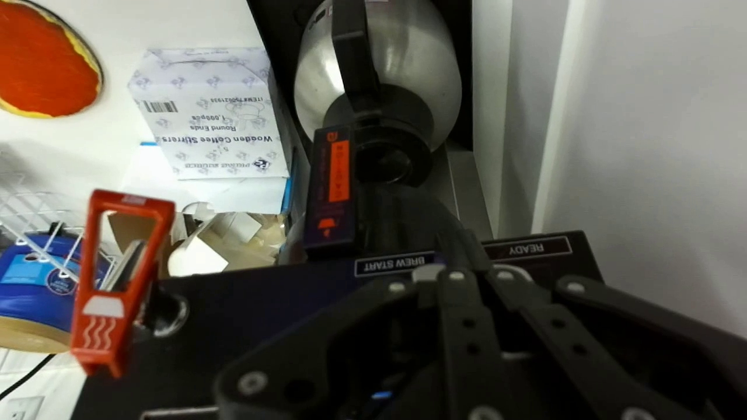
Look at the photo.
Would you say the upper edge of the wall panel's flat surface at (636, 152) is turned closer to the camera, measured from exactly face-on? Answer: Yes
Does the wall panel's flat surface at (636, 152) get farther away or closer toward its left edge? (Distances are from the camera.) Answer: Farther away
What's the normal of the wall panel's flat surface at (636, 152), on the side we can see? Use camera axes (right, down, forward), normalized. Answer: [-0.97, 0.25, 0.07]
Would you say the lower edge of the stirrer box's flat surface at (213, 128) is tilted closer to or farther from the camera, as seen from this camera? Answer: Farther
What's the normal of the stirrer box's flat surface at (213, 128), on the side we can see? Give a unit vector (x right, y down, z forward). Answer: [0.02, 0.79, -0.61]
